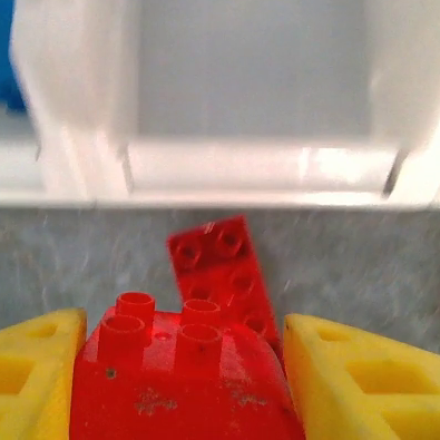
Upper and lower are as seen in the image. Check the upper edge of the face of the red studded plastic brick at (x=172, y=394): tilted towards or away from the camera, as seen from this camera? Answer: Away from the camera
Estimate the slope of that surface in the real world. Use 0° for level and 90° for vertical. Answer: 56°
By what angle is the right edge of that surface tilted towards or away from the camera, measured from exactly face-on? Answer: Away from the camera by 4°
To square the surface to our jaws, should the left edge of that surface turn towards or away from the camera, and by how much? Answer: Turn it away from the camera by 5°
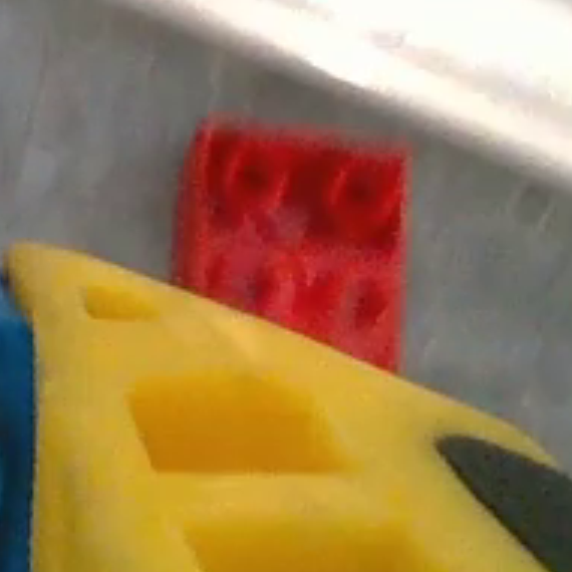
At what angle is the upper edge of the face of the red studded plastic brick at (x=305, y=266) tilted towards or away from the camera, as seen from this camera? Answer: 0°
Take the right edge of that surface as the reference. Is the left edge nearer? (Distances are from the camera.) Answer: Yes
